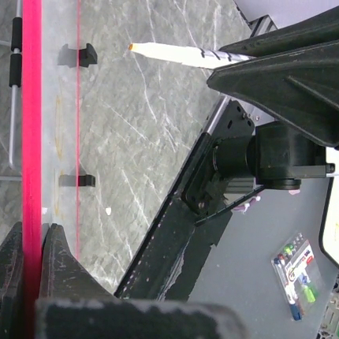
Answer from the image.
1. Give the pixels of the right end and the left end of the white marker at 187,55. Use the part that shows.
250,63 and 129,48
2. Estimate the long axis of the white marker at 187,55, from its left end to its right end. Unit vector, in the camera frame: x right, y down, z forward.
[0.96, 0.17, 0.20]
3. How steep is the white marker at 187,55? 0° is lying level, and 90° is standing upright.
33°
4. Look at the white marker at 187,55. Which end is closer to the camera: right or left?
left
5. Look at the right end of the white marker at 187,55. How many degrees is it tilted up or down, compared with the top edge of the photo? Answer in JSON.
{"direction": "down", "degrees": 7}
